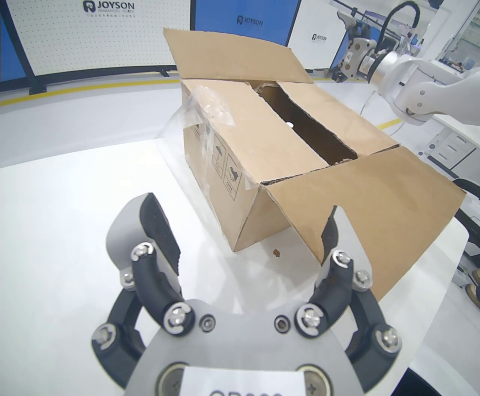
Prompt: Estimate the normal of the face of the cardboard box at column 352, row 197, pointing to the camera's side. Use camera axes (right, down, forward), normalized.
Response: (0.17, -0.59, -0.79)

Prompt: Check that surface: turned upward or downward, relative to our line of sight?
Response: Upward

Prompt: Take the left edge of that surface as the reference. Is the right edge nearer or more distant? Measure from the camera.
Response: More distant

